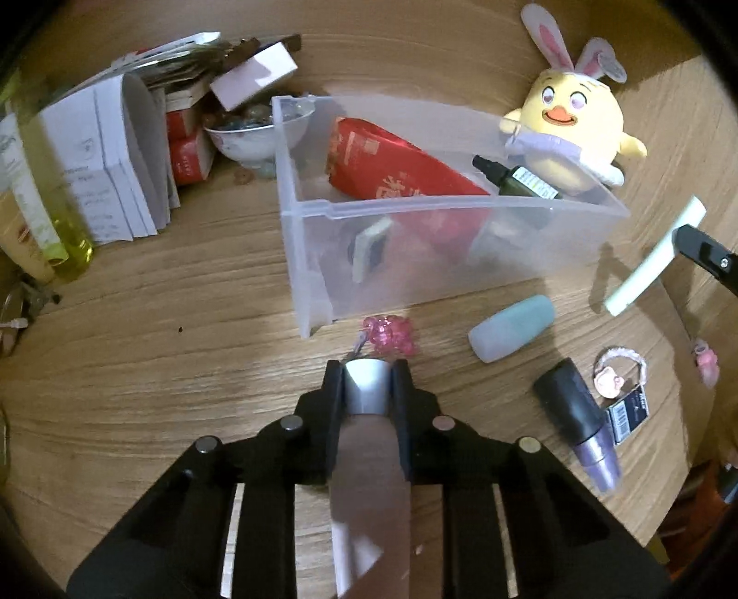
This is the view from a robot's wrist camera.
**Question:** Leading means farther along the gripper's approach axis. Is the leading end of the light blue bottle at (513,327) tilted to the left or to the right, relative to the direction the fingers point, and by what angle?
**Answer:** 67° right.

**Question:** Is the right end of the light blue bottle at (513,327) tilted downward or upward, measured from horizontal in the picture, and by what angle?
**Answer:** 31° up.

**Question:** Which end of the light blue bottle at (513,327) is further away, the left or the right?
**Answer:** Right.

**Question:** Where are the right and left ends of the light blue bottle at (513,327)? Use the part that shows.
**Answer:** (552,303) and (473,351)

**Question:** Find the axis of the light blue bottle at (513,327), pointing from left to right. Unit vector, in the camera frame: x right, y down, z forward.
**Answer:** (0.90, -0.31, 0.31)

